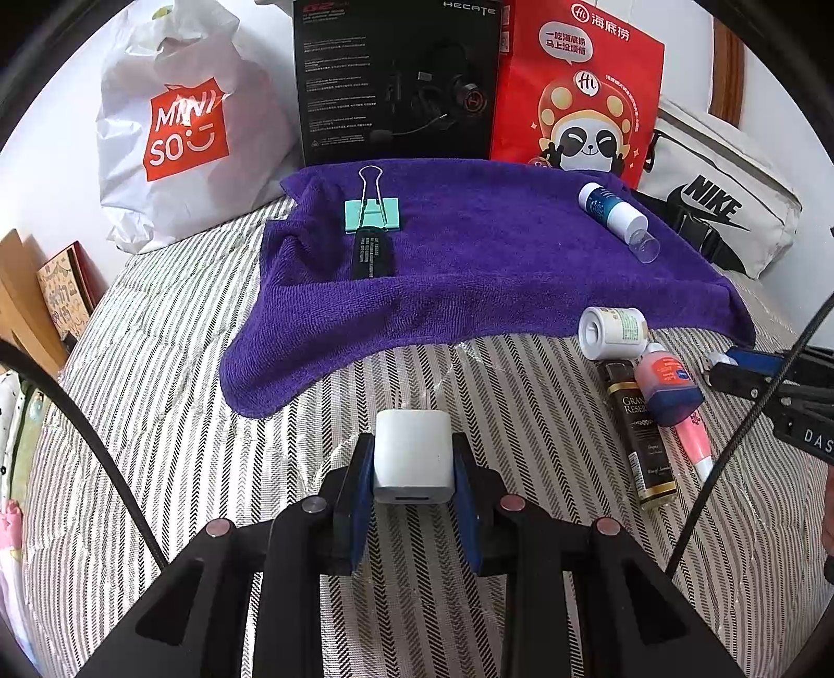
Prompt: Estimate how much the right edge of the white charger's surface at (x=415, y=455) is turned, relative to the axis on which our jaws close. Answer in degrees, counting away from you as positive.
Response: 1

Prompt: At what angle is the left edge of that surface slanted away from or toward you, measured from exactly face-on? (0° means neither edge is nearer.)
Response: toward by 2°

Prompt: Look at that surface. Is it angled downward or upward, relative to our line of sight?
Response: up

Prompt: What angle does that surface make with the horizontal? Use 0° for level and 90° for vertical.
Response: 6°

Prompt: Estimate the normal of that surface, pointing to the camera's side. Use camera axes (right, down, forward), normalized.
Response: [0.04, -0.61, -0.79]

